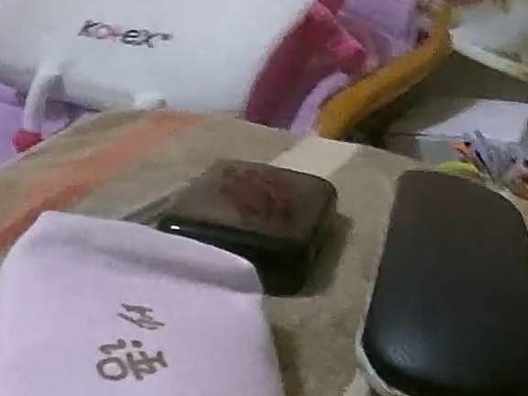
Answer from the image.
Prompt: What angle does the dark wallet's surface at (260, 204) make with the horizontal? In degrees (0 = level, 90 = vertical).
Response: 4 degrees.

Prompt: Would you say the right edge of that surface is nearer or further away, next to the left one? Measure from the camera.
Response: Further away.

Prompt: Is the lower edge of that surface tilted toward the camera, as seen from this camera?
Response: Yes.

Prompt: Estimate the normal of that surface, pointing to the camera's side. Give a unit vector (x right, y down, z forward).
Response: (0.09, -0.87, -0.49)

